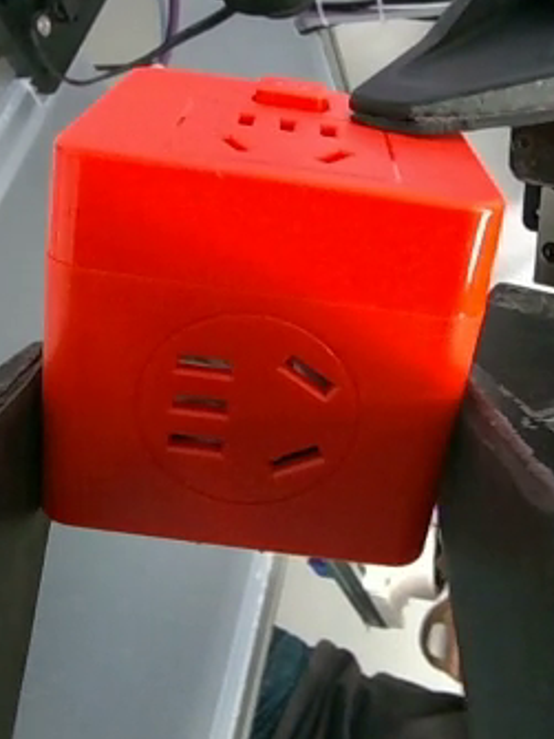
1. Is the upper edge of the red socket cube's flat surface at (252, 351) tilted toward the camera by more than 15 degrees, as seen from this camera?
Yes.
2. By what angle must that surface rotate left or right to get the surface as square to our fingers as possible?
Turn it right by 3 degrees.
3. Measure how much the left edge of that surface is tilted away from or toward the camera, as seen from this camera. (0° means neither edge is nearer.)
Away from the camera by 6 degrees.
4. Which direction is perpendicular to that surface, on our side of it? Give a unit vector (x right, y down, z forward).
(-0.06, 0.46, -0.89)
